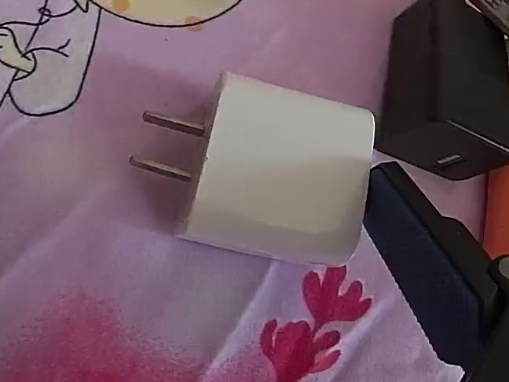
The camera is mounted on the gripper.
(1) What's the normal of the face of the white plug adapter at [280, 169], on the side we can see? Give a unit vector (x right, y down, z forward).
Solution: x=0.27, y=-0.03, z=-0.96
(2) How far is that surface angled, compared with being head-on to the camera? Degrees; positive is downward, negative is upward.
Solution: -5
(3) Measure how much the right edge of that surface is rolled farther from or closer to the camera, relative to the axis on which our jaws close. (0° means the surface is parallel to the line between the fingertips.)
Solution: farther from the camera by 3°
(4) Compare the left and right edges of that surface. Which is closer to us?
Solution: the left edge
